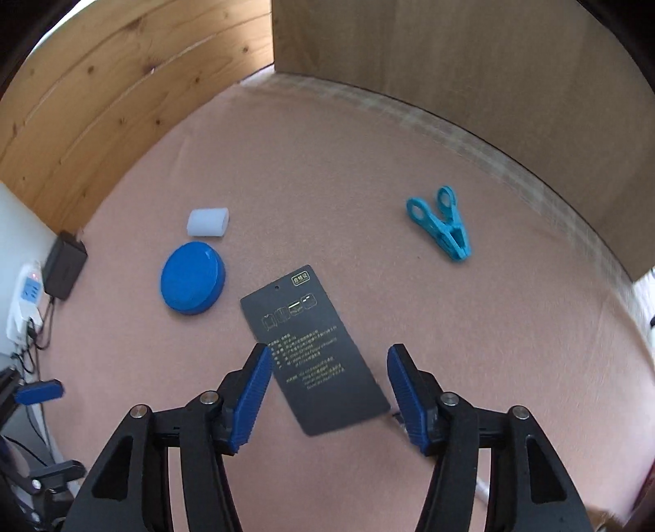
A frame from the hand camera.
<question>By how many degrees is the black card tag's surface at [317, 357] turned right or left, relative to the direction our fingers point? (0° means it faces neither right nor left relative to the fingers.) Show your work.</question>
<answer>Normal (right, down, forward): (-0.08, -0.38, -0.92)
Fingers: (0.00, -0.19, 0.98)
Result: 6 degrees left</answer>
